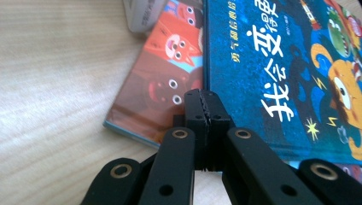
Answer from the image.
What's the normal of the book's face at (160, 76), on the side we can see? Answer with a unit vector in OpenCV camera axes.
[0.45, -0.26, -0.86]
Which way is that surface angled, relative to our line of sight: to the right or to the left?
to the right
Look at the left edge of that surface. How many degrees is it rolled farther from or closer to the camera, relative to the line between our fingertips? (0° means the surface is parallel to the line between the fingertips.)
closer to the camera by 26°
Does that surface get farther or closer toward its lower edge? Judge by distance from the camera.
closer
